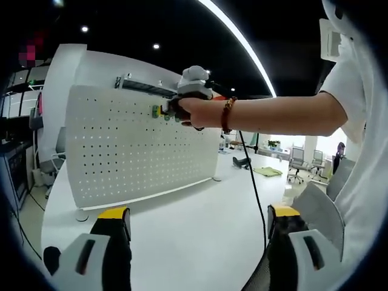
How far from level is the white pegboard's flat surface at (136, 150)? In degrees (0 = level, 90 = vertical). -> 90 degrees.
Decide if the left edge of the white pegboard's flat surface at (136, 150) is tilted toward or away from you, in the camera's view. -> Toward.
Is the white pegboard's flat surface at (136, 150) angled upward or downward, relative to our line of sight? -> Down.
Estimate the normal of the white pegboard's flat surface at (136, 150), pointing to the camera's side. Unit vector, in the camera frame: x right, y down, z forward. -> (0.72, 0.17, -0.68)
